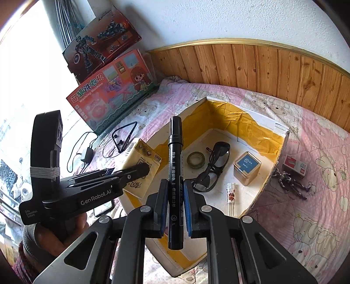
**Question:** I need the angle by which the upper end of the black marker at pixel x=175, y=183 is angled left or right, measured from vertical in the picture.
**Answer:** 0°.

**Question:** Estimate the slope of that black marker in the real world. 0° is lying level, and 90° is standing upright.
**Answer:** 14°.

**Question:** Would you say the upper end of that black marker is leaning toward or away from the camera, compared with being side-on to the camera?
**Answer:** Away.

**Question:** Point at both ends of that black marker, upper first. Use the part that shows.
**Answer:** x=175, y=115 and x=175, y=250

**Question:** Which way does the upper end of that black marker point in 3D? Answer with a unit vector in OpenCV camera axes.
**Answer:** x=0.00, y=-0.89, z=0.46

